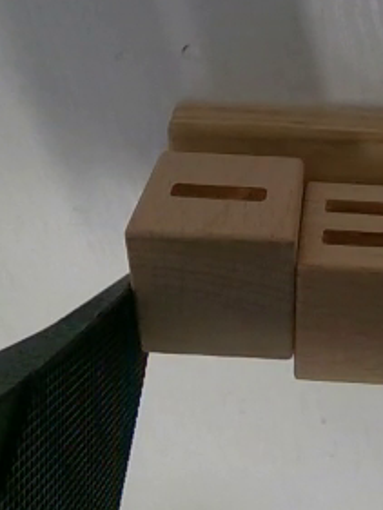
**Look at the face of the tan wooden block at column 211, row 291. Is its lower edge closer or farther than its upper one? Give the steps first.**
Normal (right, down, forward): [-0.16, 0.59, -0.79]
Result: Farther

